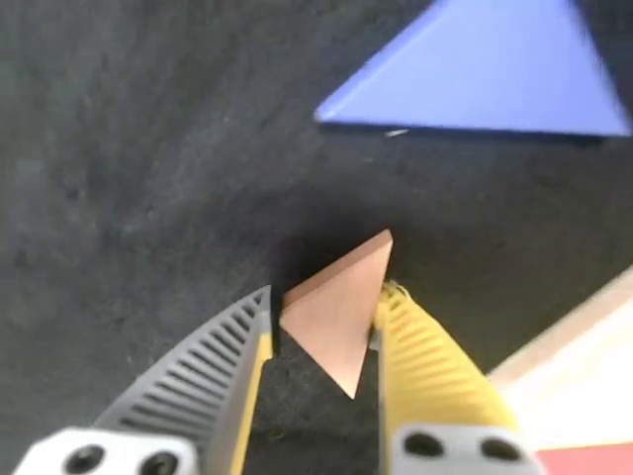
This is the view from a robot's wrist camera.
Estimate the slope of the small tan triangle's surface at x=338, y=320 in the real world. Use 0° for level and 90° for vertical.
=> 6°.
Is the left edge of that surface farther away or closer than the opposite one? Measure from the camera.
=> Closer.
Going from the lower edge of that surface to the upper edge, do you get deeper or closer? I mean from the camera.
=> Closer.
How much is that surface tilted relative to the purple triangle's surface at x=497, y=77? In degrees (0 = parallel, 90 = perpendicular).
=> 10°.
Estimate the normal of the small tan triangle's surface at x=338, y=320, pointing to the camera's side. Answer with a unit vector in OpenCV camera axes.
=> (0.09, 0.45, -0.89)
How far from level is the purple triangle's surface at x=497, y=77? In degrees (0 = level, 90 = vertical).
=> 4°.
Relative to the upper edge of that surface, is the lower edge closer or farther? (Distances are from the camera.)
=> Farther.
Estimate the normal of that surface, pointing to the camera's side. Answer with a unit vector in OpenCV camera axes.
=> (0.00, 0.57, -0.82)
